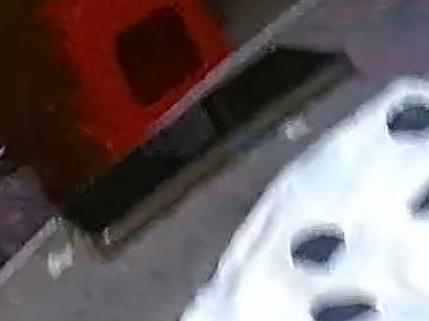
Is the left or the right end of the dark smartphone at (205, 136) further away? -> the right end
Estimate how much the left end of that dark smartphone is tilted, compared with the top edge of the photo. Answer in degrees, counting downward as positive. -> 37
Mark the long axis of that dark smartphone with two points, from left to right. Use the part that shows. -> (79, 236) and (337, 42)
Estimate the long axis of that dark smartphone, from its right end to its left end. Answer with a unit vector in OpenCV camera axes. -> x=-0.76, y=0.57, z=-0.30
